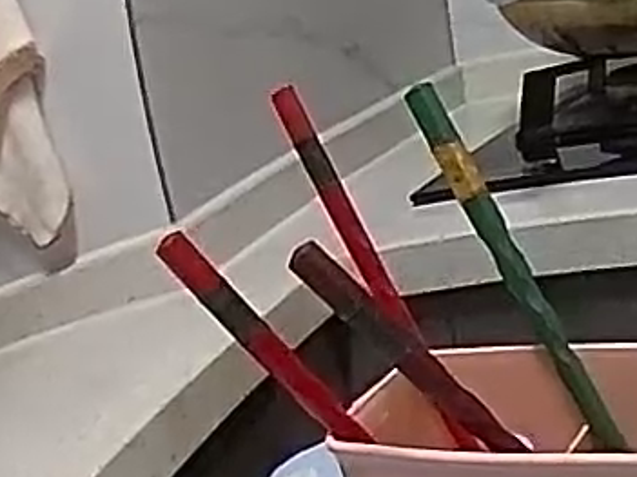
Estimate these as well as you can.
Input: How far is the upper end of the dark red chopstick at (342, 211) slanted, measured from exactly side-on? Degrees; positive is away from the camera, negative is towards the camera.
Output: 4
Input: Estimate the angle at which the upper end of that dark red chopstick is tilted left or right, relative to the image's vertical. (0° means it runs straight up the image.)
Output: 27° left
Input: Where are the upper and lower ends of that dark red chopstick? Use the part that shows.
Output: (280, 88) and (408, 335)
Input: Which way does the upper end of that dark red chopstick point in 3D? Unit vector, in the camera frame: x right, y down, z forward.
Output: x=-0.50, y=-0.86, z=0.05
